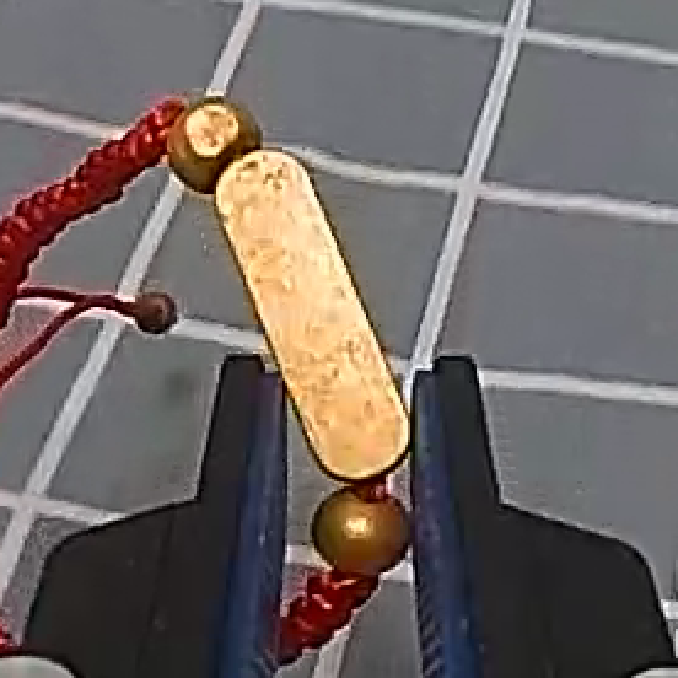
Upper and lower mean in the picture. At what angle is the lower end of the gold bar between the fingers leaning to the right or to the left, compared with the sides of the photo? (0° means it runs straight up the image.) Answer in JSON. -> {"direction": "right", "degrees": 20}
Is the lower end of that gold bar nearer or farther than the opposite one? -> Nearer.
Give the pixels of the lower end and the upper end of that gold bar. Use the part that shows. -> (372, 481) and (254, 150)
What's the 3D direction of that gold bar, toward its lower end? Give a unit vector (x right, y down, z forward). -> x=0.31, y=0.86, z=-0.41
